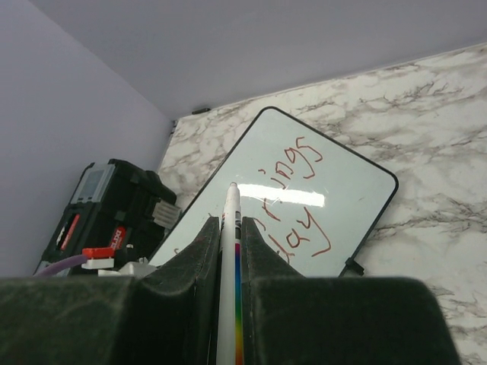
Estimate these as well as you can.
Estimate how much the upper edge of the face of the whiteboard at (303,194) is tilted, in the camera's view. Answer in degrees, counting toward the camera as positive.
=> -14
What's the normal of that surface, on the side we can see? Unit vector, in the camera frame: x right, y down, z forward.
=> [-0.15, -0.28, -0.95]
